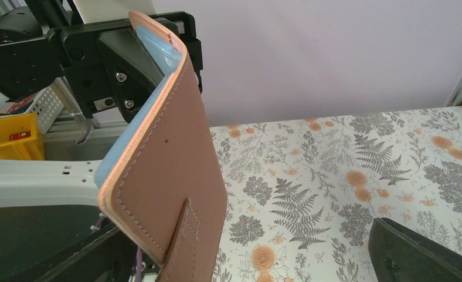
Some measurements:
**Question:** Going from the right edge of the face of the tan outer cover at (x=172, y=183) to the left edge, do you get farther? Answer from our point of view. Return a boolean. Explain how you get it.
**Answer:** Normal (right, down, forward): [0.98, 0.00, -0.20]
Result: false

